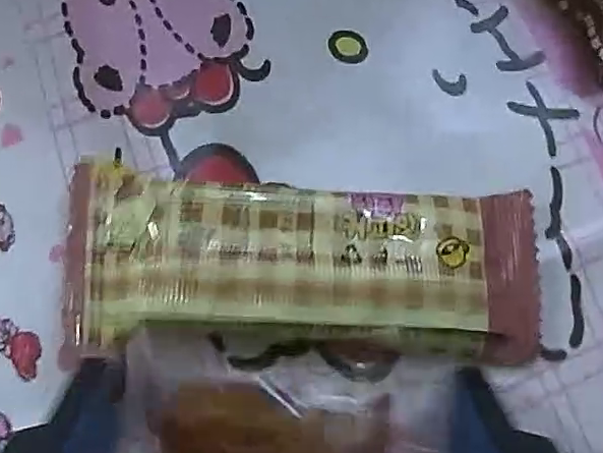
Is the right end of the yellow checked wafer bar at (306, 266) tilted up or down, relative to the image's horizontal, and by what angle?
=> 6 degrees down
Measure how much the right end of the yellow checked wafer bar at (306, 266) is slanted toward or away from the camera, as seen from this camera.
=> 9 degrees away
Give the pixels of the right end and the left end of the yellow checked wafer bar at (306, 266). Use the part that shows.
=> (546, 289) and (66, 238)
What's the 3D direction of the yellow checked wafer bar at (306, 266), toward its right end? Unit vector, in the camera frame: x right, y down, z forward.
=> x=0.99, y=0.11, z=0.13
